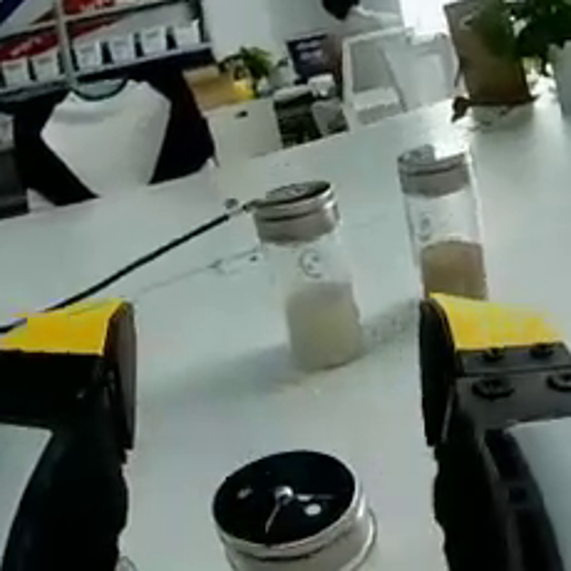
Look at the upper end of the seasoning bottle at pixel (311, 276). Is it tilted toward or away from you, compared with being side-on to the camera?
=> toward
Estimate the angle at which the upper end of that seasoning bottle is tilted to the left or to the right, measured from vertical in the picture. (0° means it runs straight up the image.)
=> left by 14°
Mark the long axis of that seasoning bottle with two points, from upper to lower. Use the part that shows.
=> (290, 185) and (333, 366)
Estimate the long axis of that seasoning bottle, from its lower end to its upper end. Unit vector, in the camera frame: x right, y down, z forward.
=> [-0.22, -0.88, -0.43]
